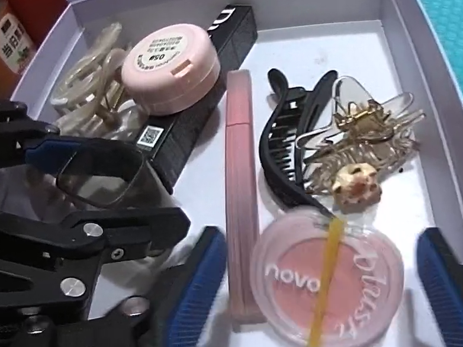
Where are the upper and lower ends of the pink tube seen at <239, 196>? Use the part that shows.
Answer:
<241, 70> and <245, 322>
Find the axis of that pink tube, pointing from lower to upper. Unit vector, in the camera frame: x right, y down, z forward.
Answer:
[0.01, -0.89, 0.45]
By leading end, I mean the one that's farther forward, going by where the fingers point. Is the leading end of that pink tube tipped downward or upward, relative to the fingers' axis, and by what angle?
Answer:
up by 43°
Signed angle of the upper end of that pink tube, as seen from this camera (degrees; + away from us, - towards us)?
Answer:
27
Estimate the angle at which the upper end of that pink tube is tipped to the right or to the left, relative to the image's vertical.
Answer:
left by 1°
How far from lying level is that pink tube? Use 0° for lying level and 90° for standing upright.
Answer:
3°
